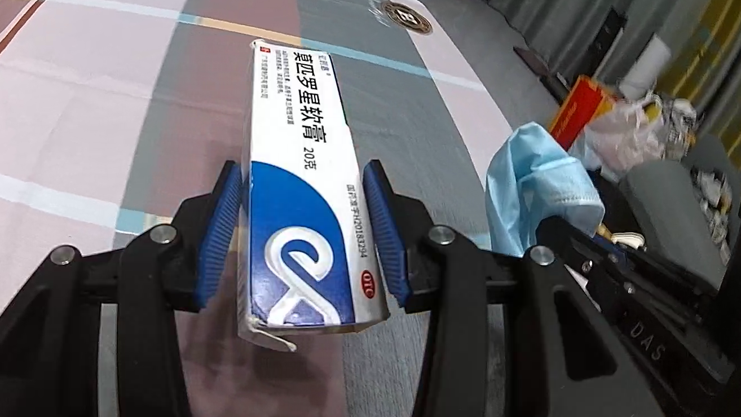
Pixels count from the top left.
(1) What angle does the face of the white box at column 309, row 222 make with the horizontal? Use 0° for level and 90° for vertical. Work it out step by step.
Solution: Normal (right, down, forward): x=0.41, y=-0.49, z=-0.77
Up: x=0.44, y=-0.48, z=-0.76
Result: 2 degrees
